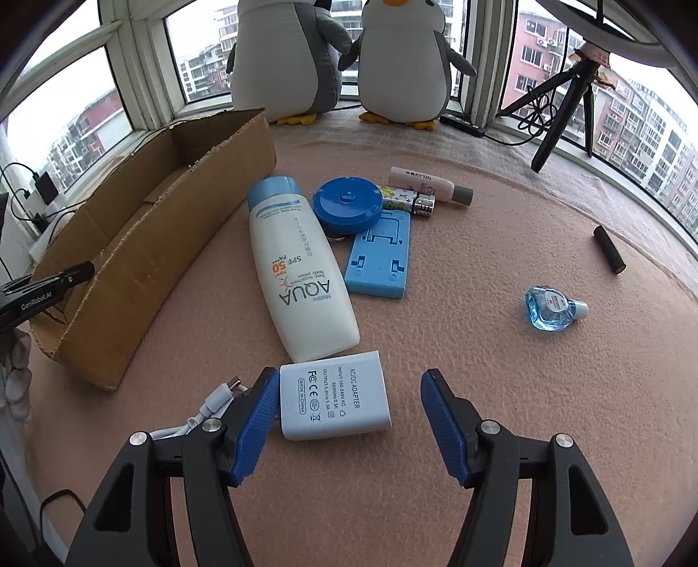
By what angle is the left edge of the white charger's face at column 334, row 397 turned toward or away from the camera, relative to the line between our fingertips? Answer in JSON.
{"direction": "away", "degrees": 3}
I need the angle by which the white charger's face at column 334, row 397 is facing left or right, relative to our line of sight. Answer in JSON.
{"direction": "left", "degrees": 6}
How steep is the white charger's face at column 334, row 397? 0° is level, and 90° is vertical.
1°
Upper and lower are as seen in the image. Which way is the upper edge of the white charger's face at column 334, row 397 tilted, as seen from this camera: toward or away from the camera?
away
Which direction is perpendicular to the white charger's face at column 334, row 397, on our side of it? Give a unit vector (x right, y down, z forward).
[-0.06, -0.59, -0.81]
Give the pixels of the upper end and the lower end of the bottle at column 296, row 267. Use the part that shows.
column 267, row 177 and column 329, row 355
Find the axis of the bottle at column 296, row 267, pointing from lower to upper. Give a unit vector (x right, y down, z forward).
[-0.37, -0.81, 0.46]
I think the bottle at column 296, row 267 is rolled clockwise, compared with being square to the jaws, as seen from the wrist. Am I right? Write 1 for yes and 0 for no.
0
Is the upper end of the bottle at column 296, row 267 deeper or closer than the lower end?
deeper
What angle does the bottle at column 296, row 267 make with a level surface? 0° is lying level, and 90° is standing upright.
6°
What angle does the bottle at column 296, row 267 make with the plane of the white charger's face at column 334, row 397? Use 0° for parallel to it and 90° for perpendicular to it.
7°
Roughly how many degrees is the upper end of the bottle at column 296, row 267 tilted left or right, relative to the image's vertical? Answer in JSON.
{"direction": "left", "degrees": 19}
